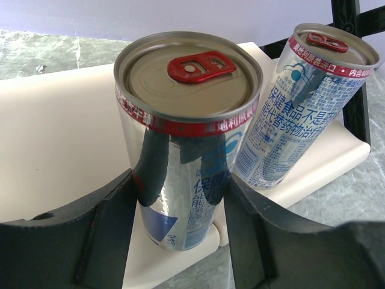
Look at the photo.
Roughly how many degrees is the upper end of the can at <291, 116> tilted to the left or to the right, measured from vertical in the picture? 32° right.
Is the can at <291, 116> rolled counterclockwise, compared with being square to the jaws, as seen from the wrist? No.
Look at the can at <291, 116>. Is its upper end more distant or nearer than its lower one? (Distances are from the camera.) Nearer.
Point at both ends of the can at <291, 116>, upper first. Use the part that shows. <344, 31> and <248, 184>
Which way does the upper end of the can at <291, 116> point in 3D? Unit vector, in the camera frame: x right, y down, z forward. (0.15, -0.65, -0.75)
